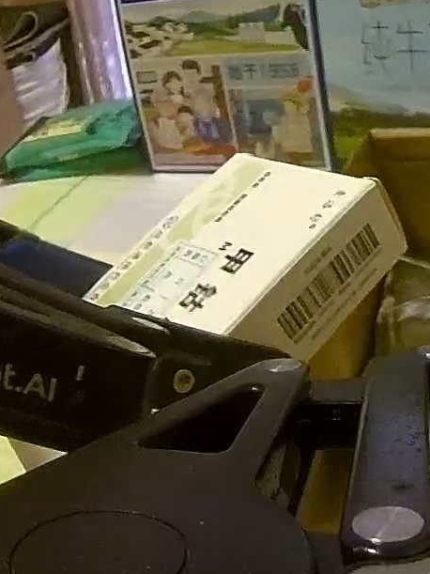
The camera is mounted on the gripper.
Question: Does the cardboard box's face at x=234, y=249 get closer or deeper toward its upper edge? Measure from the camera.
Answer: Deeper

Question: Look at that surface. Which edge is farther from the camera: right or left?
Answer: Left

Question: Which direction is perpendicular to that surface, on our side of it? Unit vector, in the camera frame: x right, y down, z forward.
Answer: [-0.51, -0.69, -0.51]

